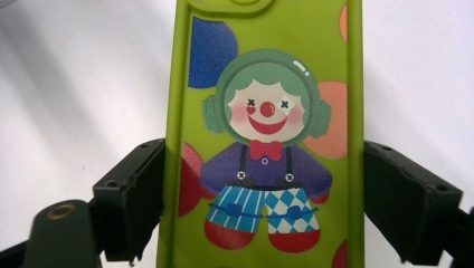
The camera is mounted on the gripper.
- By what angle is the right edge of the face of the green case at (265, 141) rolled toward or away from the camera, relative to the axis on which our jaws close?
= toward by 1°
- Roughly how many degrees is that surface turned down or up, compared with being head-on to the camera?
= up by 5°
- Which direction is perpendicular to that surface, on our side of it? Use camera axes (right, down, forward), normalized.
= [-0.01, -0.11, -0.99]
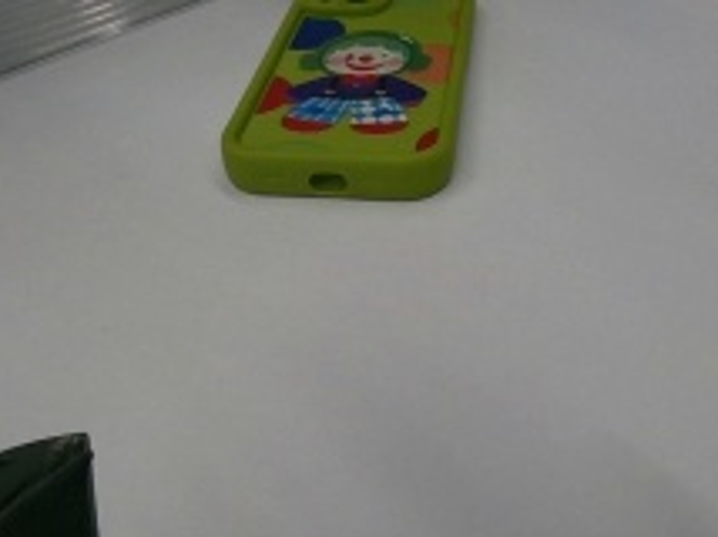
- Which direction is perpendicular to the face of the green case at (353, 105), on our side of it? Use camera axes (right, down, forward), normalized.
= [-0.08, -0.77, -0.63]
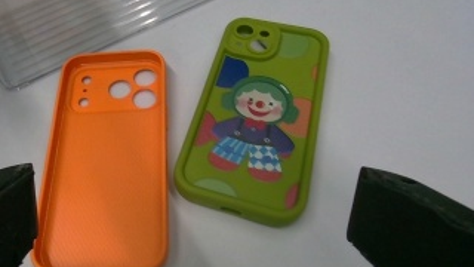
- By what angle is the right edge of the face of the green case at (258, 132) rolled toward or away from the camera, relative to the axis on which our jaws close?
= toward by 6°
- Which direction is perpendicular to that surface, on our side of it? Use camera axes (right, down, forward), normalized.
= [0.11, -0.54, -0.84]
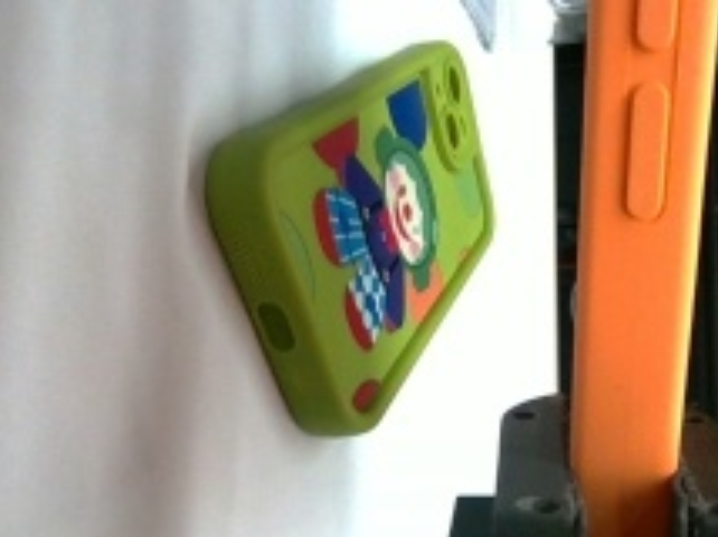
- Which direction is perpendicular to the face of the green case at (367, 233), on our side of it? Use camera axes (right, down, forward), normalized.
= [0.88, -0.11, -0.46]
